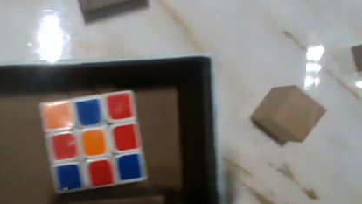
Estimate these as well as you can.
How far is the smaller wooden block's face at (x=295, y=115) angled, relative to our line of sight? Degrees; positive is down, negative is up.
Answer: 4
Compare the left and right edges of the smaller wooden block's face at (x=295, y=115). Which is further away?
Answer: right
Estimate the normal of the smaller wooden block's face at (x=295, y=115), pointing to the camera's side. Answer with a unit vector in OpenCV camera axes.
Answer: [0.27, 0.02, -0.96]
